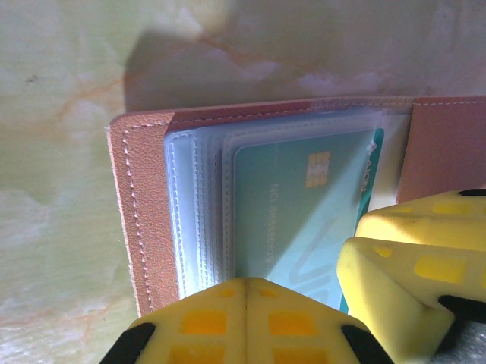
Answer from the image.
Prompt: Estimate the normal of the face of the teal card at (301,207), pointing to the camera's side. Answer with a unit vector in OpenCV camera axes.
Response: x=0.43, y=0.35, z=-0.83

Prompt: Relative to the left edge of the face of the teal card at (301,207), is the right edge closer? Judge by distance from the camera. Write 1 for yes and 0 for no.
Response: 0

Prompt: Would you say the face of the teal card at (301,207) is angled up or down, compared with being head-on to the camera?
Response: down

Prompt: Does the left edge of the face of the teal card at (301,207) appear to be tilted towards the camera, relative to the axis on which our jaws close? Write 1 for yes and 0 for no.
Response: 1

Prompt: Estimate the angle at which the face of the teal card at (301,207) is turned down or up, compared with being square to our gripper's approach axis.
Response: 6° up

